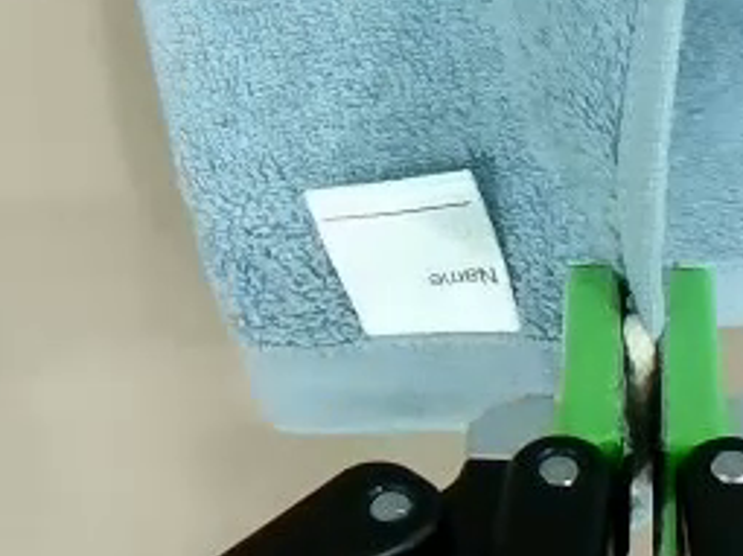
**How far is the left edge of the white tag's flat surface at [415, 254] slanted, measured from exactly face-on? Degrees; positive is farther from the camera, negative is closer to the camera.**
12

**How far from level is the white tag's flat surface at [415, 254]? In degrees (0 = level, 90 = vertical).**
15 deg

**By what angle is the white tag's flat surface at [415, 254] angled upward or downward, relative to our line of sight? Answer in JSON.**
{"direction": "down", "degrees": 19}

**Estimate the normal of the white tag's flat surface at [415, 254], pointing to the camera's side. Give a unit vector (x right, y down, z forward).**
(-0.23, 0.34, -0.91)

